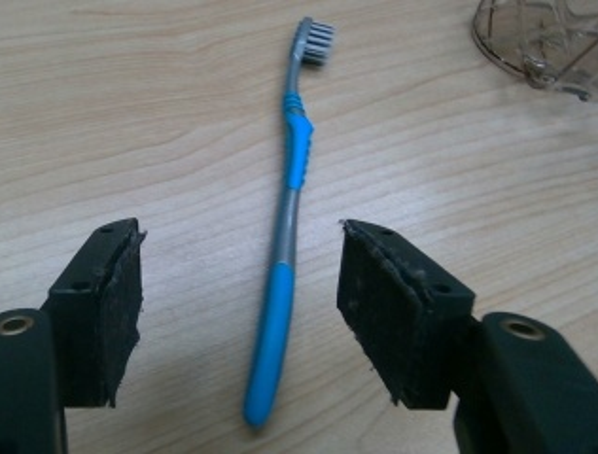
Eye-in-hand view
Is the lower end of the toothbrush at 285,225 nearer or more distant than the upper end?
nearer
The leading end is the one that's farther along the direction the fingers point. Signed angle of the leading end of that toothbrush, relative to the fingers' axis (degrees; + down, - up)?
-44
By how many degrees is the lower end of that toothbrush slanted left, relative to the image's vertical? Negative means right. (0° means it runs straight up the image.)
5
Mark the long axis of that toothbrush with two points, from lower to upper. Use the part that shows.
266,429 and 304,17
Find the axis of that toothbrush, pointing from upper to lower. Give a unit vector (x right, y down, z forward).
[-0.06, 0.86, -0.50]
